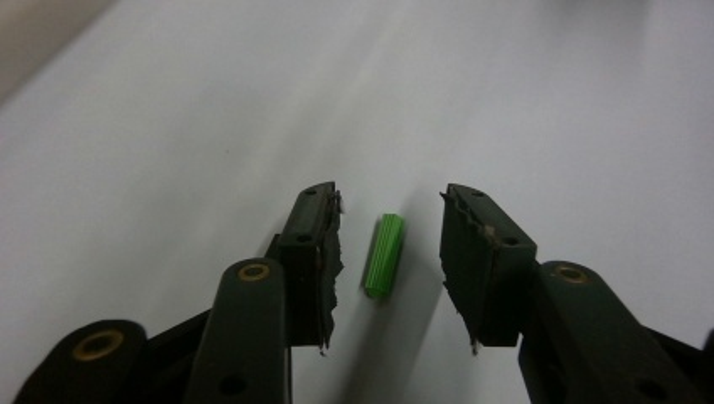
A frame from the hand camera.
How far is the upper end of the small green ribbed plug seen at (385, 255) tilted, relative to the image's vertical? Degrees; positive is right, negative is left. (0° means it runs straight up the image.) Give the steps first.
Ends: upper (394, 214); lower (375, 298)
Result: 13
